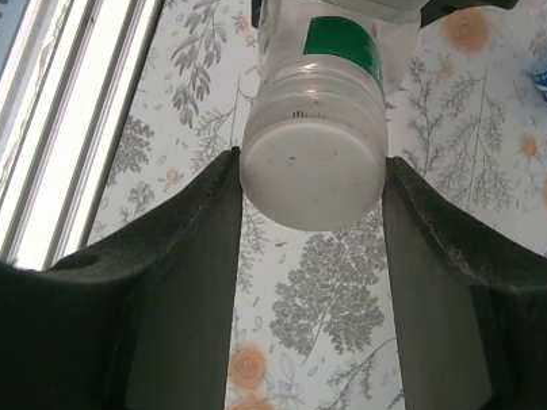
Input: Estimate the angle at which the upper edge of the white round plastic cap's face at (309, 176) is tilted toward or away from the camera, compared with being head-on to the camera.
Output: 37° toward
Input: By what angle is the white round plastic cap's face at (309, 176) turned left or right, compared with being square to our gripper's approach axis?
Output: 2° left
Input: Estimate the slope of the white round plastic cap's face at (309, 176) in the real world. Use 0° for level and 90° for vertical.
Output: 40°
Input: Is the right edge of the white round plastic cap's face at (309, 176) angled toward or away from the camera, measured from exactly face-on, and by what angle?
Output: 4° toward
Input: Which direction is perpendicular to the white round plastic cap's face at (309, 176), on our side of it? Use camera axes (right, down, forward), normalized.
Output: x=-0.11, y=0.64, z=-0.76
